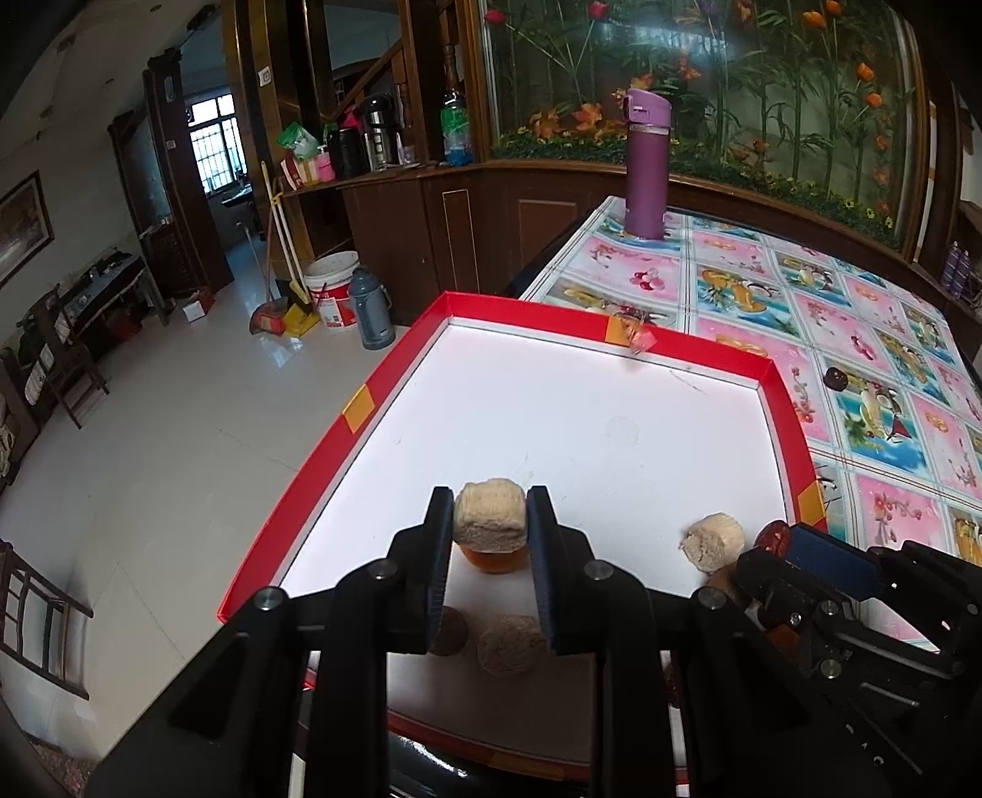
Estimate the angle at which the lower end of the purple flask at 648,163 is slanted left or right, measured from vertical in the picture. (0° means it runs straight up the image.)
Left by 2 degrees.

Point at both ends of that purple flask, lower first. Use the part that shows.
643,238 and 648,90

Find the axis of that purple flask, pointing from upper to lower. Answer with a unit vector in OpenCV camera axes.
x=0.09, y=0.72, z=0.69

